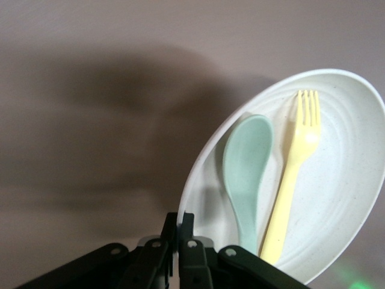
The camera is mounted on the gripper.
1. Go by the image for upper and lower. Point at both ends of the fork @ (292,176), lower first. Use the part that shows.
(265,261) and (317,91)
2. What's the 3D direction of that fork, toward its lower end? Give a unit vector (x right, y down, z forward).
(-0.14, 0.94, 0.30)
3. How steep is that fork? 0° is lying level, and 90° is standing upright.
2°.
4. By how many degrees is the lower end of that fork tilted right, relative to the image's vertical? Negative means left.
-17
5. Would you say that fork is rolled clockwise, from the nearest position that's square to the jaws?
Yes.
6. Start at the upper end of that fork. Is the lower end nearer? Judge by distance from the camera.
No.
